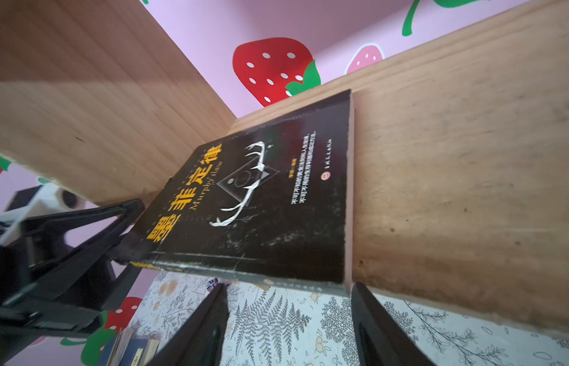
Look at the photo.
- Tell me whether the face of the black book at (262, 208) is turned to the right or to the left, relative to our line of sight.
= left
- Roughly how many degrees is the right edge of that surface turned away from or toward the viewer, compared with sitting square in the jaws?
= 26° toward
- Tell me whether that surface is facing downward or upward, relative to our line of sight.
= up
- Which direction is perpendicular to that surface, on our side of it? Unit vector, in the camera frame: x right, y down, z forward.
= (-0.45, -0.65, -0.61)
